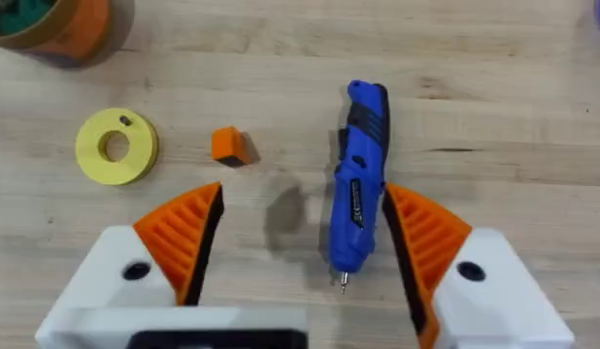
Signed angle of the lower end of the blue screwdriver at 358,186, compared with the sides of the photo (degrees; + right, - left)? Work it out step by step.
Ends: lower 342,293; upper 374,82
Result: -9

